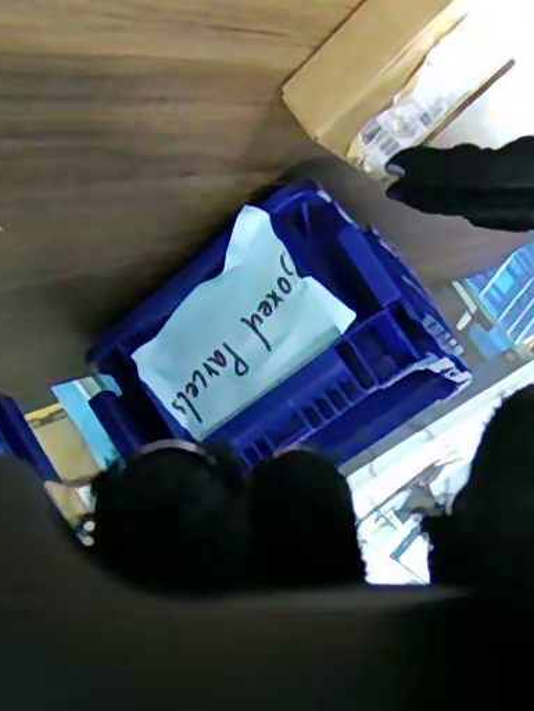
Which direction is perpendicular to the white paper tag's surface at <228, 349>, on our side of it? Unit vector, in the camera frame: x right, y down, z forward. x=-0.35, y=0.12, z=-0.93
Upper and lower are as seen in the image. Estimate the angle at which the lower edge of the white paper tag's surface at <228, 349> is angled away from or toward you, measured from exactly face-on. 7 degrees away from me
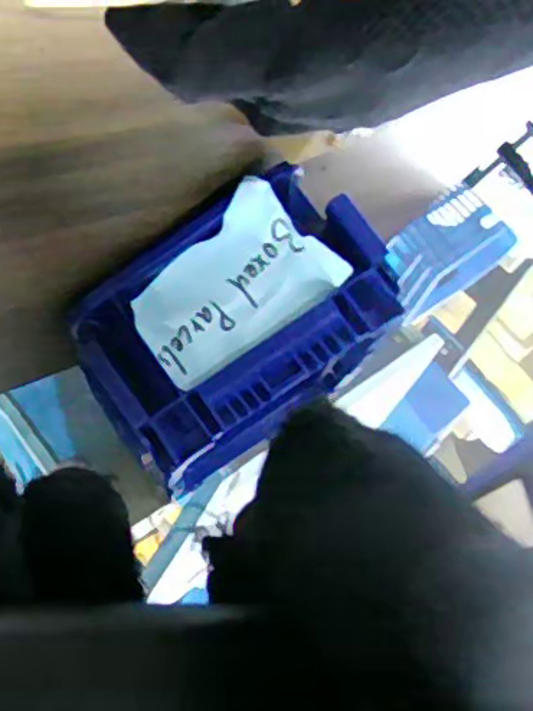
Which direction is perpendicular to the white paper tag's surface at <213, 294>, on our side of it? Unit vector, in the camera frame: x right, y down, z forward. x=0.08, y=-0.09, z=-0.99
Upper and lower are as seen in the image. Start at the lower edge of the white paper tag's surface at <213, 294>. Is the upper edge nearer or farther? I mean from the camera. farther
